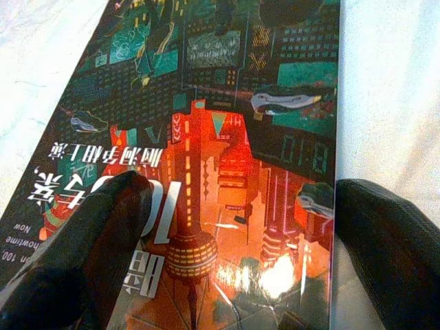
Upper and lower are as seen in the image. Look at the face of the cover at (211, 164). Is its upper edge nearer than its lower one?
no

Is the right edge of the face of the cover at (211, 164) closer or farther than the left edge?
closer

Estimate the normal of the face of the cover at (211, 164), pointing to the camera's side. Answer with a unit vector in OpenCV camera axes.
[-0.31, -0.38, -0.88]

